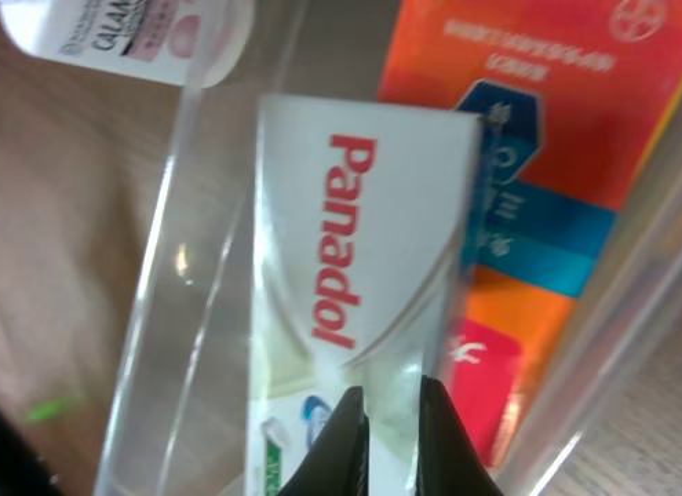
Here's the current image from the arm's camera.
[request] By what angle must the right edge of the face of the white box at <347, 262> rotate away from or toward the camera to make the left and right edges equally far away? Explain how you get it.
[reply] Normal (right, down, forward): [-0.45, 0.22, -0.87]
Result: turn it 27° away from the camera
